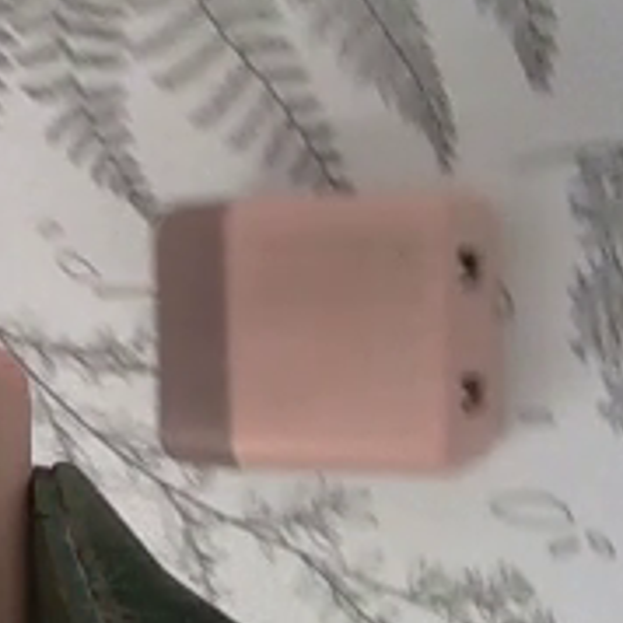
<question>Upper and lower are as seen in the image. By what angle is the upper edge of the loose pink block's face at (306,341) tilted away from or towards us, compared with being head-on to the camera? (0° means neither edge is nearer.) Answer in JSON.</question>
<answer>{"direction": "towards", "degrees": 4}</answer>
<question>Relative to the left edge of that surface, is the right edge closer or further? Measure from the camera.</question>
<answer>closer</answer>
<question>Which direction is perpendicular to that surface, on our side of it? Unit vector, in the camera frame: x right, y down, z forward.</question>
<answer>(-0.35, 0.05, -0.94)</answer>
